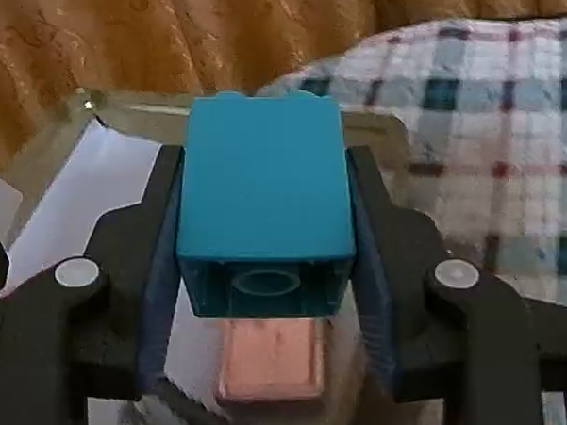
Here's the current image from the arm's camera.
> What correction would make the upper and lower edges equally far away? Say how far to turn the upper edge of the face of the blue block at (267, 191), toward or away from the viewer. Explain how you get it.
Normal (right, down, forward): (-0.01, -0.48, -0.87)
Result: Turn it toward the viewer by 31°.
